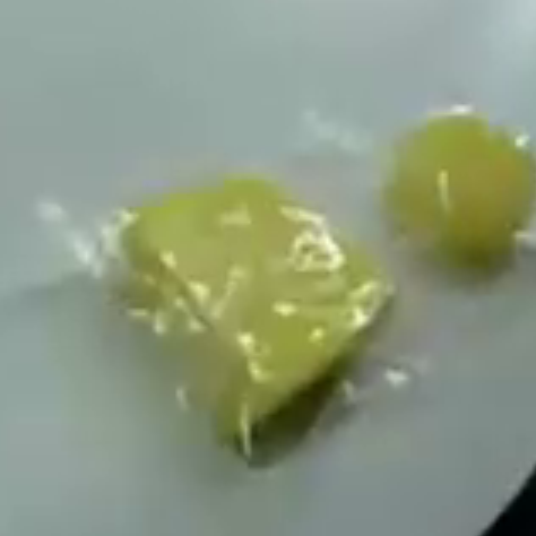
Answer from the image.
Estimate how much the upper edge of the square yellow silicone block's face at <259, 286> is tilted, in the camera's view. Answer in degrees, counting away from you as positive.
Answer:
39
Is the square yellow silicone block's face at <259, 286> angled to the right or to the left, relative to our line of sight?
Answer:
To the right.
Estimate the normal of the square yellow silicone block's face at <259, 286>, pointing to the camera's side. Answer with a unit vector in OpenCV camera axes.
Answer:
(0.38, -0.60, -0.71)
